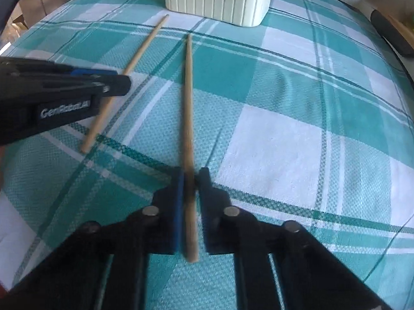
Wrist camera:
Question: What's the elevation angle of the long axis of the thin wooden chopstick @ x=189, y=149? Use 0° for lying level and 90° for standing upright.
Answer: 0 degrees.

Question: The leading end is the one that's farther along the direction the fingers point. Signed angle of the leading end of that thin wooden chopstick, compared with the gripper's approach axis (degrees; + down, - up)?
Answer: -40

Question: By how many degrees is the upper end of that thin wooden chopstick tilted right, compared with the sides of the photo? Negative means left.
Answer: -1

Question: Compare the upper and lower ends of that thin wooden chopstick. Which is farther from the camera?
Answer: Upper.

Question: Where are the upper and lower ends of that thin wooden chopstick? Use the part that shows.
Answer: x=188, y=34 and x=190, y=262

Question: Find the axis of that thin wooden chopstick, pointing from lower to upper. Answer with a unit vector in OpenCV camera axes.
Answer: [-0.05, -0.90, 0.42]

